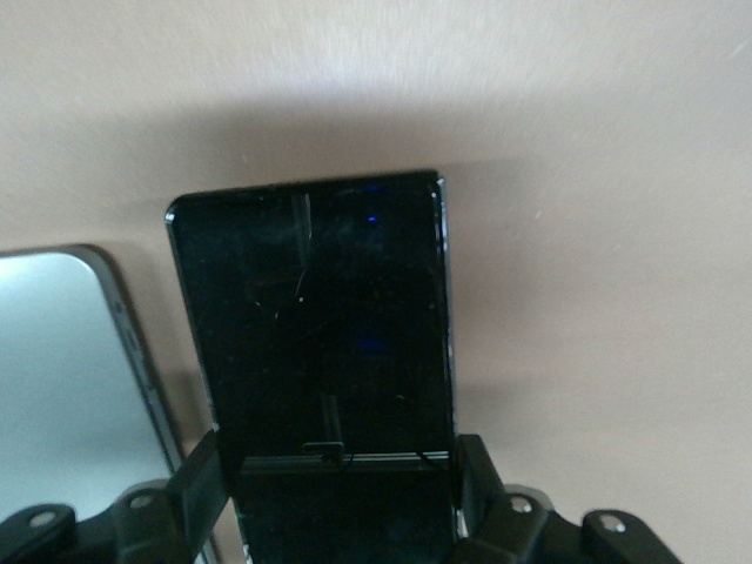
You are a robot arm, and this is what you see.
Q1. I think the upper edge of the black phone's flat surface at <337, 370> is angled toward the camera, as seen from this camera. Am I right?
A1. yes

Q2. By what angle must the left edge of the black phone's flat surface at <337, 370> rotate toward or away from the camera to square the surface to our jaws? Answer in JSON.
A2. {"turn": "toward", "degrees": 3}

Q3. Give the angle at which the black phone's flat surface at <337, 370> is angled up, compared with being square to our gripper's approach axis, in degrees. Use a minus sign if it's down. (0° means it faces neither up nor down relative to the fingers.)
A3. -11

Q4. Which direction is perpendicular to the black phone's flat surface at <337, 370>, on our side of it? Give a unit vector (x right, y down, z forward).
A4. [-0.04, 0.29, -0.96]

